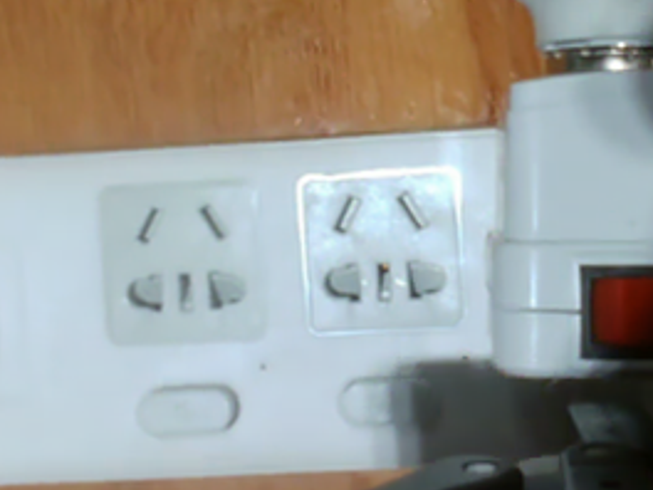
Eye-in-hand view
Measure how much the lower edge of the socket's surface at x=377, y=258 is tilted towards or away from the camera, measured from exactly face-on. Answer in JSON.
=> {"direction": "away", "degrees": 6}
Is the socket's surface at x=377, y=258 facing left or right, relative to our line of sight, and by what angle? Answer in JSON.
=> {"direction": "left", "degrees": 8}
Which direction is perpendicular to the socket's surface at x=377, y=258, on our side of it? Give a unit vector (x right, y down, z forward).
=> (-0.18, 0.10, -0.98)
